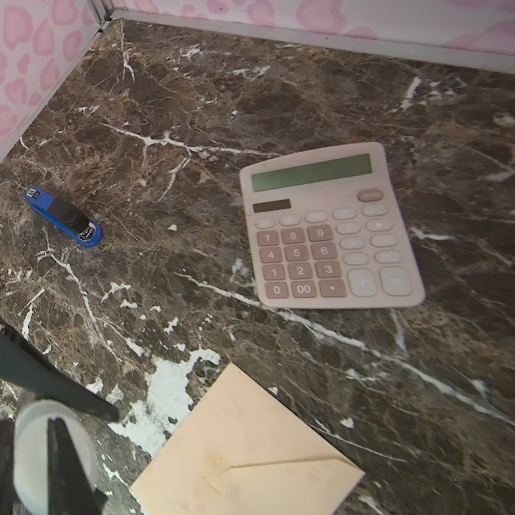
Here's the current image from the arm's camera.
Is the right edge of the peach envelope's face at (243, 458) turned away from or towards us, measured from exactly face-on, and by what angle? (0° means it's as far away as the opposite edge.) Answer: 6 deg towards us
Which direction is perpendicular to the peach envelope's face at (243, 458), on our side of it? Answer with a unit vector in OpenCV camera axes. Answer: [-0.06, -0.38, -0.92]
